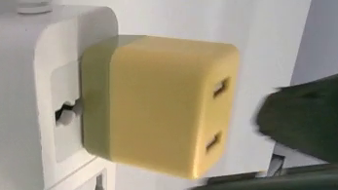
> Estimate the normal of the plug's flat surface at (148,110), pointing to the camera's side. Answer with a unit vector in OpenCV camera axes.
(-0.40, 0.24, -0.88)
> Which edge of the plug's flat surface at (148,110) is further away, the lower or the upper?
Lower
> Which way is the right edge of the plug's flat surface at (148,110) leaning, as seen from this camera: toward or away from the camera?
Toward
